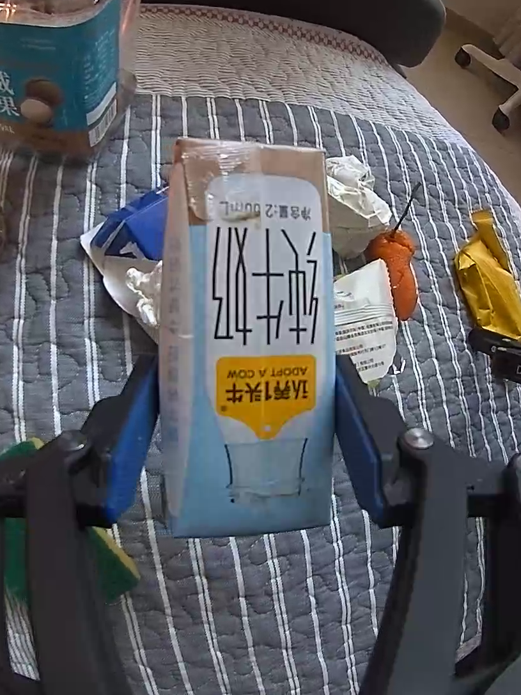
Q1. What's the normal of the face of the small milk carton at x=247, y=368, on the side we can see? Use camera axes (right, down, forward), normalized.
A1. x=0.19, y=0.04, z=-0.98

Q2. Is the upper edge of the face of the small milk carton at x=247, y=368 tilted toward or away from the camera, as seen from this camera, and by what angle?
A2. 5 degrees toward

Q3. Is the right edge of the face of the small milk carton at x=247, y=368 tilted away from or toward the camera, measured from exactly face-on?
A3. away

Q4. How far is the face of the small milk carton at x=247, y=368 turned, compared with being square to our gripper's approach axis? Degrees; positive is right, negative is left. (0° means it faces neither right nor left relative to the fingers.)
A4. 8

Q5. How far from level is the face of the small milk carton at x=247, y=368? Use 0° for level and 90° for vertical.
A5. 16 degrees

